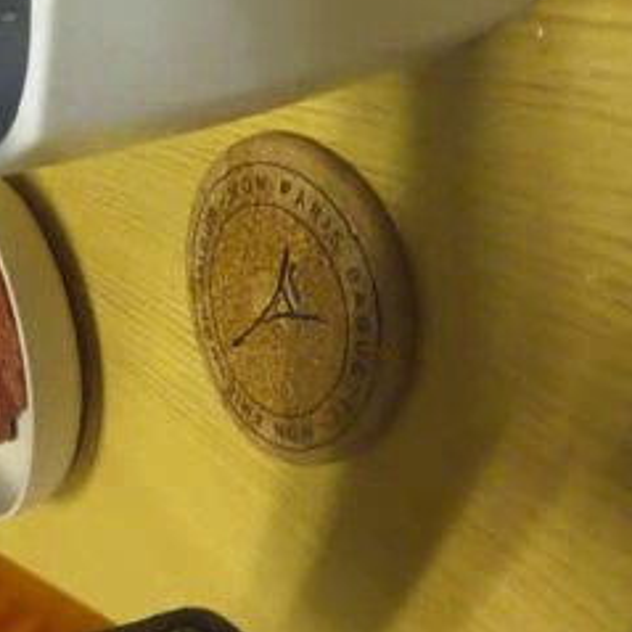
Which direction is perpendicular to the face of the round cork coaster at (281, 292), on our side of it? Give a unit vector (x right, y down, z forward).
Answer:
[-0.74, 0.24, -0.63]
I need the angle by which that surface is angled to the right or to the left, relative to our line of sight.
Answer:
to the left by 52°
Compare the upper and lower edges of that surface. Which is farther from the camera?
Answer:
the lower edge
